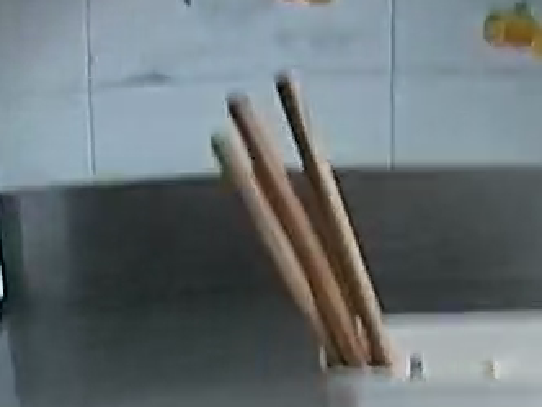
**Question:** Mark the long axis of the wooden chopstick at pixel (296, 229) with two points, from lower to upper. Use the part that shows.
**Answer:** (357, 365) and (236, 93)

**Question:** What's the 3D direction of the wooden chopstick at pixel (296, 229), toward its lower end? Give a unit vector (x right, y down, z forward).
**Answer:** (0.41, 0.89, 0.19)

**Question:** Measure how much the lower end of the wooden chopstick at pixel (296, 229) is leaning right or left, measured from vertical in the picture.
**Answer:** 24 degrees right.

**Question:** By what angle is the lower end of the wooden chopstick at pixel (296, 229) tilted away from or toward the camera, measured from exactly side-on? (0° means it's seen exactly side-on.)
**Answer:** 13 degrees away.

